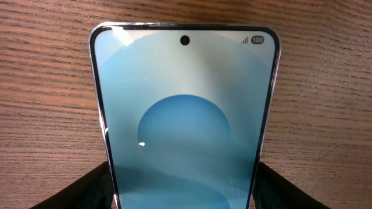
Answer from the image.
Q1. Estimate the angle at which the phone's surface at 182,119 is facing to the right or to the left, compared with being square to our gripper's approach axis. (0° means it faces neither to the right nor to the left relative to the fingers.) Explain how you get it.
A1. Normal (right, down, forward): (0.02, 0.34, -0.94)
Fingers: (0.00, -0.44, 0.90)
Result: right by 2 degrees

